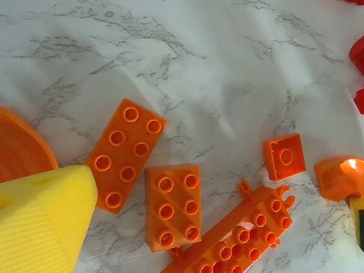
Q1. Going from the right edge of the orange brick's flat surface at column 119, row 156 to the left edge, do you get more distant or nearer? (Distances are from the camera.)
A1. nearer

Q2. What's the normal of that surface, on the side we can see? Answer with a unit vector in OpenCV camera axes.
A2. x=0.34, y=0.02, z=-0.94

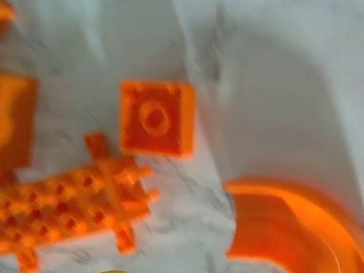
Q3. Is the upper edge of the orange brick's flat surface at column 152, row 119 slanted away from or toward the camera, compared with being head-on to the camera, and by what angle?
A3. 0°

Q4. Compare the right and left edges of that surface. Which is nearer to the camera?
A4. the right edge

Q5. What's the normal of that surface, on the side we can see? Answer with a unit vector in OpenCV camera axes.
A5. x=-0.54, y=0.03, z=-0.84

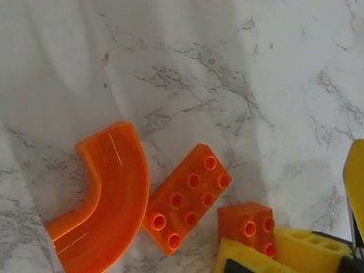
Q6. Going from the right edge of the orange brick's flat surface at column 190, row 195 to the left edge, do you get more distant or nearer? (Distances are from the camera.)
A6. nearer

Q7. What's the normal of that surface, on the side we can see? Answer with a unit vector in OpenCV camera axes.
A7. x=0.46, y=0.06, z=-0.88

